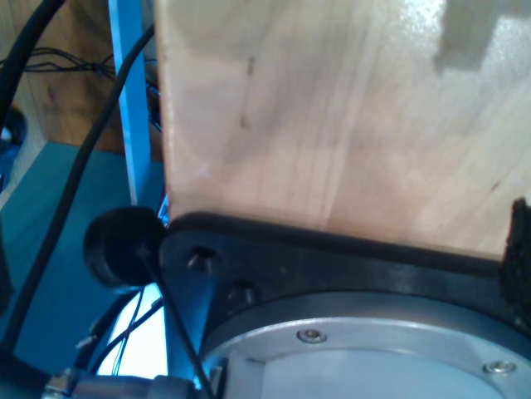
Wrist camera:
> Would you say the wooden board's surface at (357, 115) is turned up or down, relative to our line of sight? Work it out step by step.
Normal (right, down, forward): x=-0.11, y=0.70, z=-0.71
Result: Down
